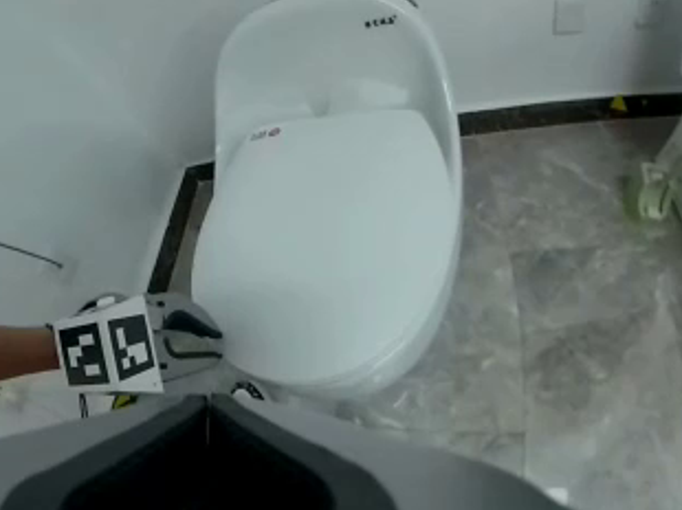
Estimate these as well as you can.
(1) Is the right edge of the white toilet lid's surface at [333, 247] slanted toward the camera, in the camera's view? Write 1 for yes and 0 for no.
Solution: 1
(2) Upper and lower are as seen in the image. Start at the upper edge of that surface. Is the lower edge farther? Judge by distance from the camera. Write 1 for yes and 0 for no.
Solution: 0
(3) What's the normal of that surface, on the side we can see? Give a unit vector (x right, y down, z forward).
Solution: x=-0.16, y=-0.37, z=-0.92
